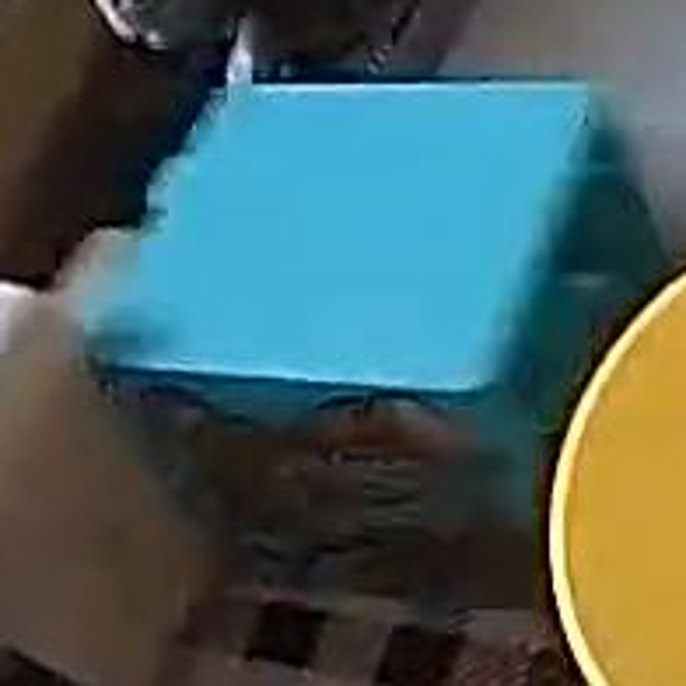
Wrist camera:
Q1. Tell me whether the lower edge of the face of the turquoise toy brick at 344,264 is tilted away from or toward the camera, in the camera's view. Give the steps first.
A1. Normal (right, down, forward): (-0.42, -0.58, -0.70)
Result: toward the camera

